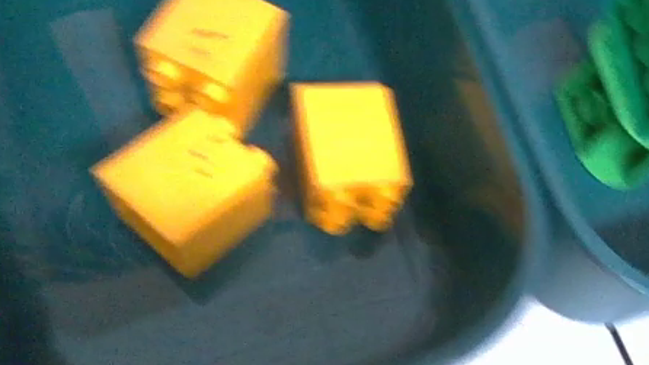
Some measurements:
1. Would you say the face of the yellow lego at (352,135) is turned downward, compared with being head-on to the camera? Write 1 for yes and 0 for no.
0
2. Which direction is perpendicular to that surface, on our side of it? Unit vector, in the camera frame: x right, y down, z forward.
(0.06, -0.47, -0.88)
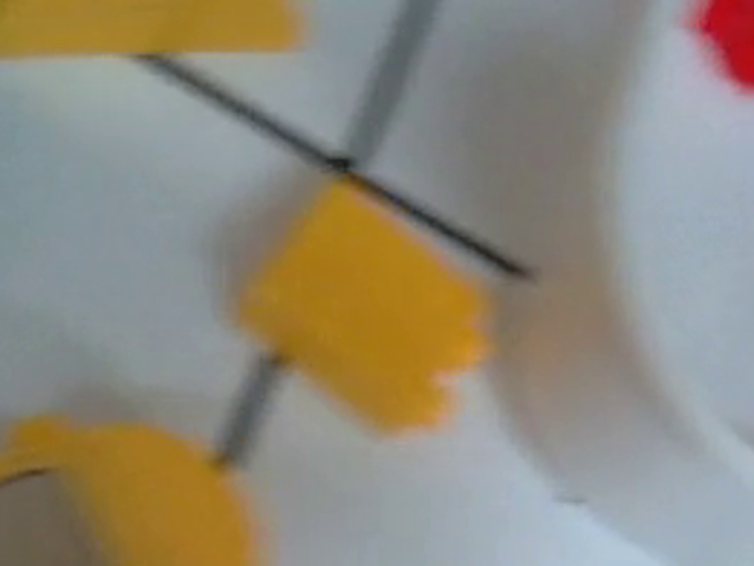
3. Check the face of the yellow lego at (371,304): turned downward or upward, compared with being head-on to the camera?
up
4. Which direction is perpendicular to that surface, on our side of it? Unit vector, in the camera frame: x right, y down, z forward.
(0.35, -0.39, -0.85)
